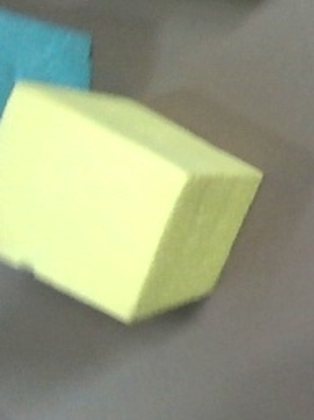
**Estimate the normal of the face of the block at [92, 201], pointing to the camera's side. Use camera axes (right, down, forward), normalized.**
(-0.53, 0.07, -0.85)

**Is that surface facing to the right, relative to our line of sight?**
No

